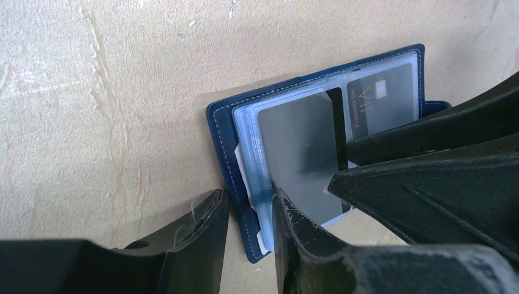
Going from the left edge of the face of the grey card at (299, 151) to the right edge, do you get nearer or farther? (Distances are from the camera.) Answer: farther
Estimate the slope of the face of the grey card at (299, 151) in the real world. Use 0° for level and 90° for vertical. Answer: 1°
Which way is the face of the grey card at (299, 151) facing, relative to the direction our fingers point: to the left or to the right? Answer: right
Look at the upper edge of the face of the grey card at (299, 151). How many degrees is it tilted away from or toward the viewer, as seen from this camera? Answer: toward by 16°
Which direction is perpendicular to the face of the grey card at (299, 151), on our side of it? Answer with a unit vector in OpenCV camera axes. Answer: (0.39, 0.22, -0.89)
